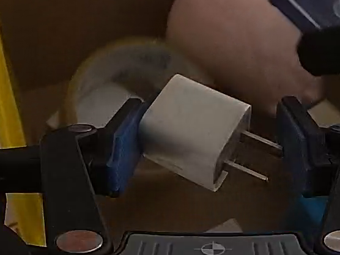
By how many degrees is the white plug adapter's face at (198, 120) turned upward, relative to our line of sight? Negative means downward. 34
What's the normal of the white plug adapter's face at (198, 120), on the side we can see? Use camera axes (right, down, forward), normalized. (-0.06, -0.55, -0.83)
